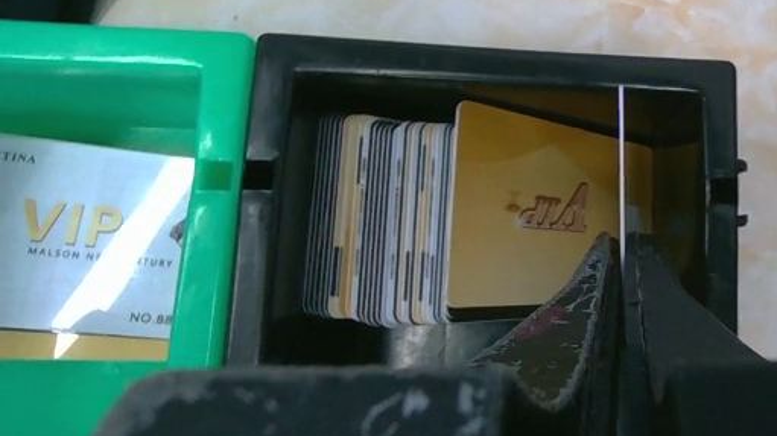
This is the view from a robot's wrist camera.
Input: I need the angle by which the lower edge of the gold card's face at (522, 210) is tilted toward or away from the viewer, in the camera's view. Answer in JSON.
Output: {"direction": "toward", "degrees": 2}
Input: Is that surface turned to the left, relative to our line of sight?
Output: No
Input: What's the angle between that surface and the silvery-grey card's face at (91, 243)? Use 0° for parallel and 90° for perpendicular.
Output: 31 degrees
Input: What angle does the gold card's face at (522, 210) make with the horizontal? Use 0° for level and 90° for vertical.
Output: 31 degrees
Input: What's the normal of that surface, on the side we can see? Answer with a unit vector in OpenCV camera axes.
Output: (0.32, -0.02, -0.95)
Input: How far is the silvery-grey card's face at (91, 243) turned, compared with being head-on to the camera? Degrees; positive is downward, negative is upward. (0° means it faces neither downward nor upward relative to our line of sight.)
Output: -1
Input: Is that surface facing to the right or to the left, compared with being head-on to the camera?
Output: Left
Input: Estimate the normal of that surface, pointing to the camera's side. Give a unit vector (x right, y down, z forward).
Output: (-0.22, -0.03, -0.98)
